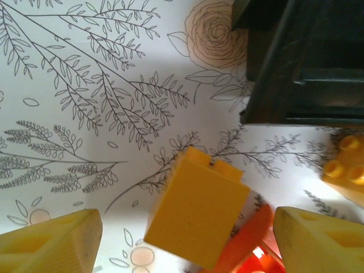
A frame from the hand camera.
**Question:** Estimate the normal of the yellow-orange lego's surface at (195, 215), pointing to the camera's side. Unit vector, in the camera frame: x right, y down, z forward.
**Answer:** [0.04, 0.07, -1.00]

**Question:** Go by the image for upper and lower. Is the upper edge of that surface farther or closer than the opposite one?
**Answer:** Closer

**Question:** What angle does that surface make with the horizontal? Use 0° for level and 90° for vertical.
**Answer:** 3°

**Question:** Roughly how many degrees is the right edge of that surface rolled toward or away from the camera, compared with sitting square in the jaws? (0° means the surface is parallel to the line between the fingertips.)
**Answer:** Away by 3°

